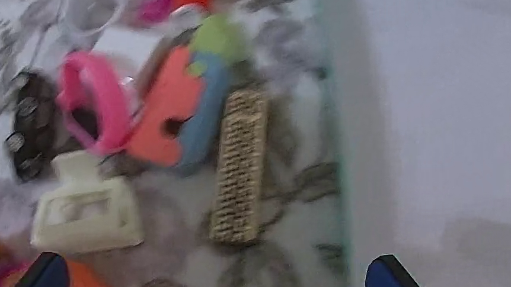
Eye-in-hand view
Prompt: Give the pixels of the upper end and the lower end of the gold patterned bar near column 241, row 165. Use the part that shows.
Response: column 249, row 83 and column 232, row 246

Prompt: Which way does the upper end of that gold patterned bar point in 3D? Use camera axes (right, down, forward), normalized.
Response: x=0.08, y=-0.93, z=0.36

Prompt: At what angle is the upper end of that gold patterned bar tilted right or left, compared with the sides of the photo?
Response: 6 degrees right.

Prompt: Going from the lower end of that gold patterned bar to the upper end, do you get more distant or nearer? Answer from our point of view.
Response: More distant.

